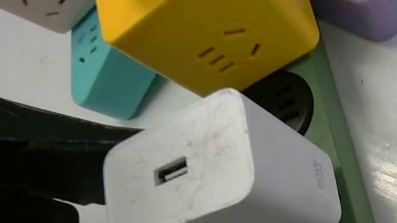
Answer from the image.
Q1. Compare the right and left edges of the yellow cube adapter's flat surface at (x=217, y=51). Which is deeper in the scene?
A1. Right.

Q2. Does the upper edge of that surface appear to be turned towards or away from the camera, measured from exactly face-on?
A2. Towards.

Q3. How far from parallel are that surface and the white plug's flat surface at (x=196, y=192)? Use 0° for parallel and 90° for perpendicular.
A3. 89 degrees.

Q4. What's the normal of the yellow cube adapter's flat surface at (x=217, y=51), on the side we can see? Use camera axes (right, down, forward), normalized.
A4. [0.15, 0.84, -0.53]

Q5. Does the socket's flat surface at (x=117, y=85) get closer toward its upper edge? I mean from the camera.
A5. Yes.

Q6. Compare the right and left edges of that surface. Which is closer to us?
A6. Left.

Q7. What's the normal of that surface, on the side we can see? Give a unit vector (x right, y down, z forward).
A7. [0.30, 0.55, -0.78]

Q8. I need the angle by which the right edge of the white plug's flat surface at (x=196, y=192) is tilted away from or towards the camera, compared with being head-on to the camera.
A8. 40 degrees towards.

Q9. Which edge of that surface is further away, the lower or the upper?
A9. Upper.

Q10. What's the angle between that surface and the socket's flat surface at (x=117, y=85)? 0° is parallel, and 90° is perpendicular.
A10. 78 degrees.

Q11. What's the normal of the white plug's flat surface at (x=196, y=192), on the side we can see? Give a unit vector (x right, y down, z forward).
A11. [-0.62, -0.32, -0.71]

